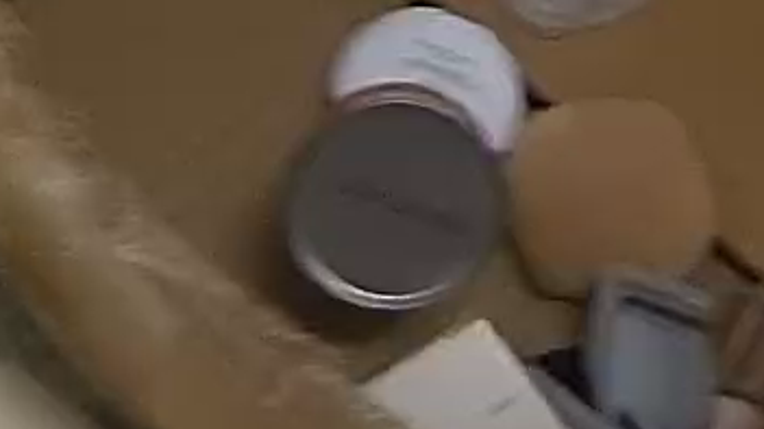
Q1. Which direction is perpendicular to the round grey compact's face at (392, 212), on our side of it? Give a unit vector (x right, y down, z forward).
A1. (0.00, 0.19, -0.98)

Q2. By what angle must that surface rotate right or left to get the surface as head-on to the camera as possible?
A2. turn it 1° left

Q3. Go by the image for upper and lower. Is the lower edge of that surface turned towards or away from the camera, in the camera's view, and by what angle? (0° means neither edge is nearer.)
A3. 11° away

